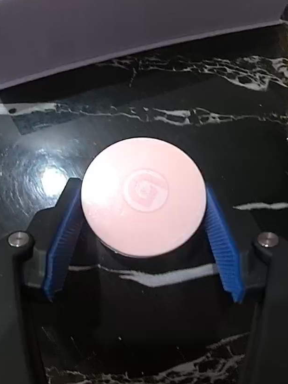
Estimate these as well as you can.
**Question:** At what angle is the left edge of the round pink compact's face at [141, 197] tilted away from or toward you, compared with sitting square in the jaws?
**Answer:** Toward me by 3 degrees

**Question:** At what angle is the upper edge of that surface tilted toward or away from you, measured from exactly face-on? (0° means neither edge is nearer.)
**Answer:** Away from me by 16 degrees

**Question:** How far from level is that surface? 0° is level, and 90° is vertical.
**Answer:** 1 degree

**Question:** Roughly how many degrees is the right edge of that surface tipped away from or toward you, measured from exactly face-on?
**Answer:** Away from me by 3 degrees

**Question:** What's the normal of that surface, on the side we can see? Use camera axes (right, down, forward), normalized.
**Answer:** x=0.06, y=-0.29, z=-0.95

